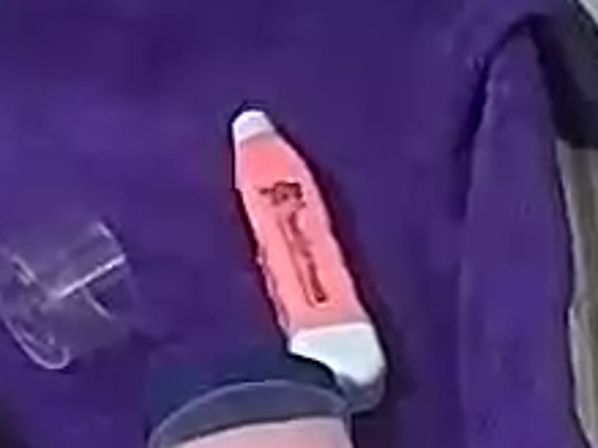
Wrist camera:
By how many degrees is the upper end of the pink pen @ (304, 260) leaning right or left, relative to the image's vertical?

left by 22°

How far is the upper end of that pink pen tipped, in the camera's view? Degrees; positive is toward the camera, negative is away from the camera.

-48

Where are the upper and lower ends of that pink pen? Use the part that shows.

(243, 111) and (364, 408)

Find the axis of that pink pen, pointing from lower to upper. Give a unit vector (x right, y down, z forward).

x=-0.25, y=-0.61, z=0.75

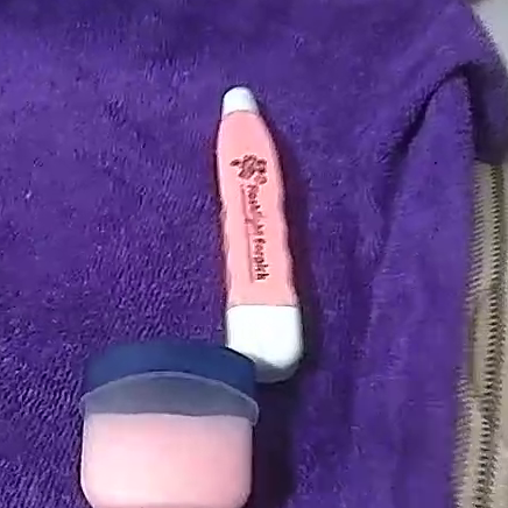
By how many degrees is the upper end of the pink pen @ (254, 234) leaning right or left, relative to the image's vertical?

left by 5°

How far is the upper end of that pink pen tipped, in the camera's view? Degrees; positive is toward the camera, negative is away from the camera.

-40

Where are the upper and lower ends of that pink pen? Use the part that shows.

(240, 88) and (264, 382)

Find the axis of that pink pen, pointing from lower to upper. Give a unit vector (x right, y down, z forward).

x=-0.06, y=-0.81, z=0.59

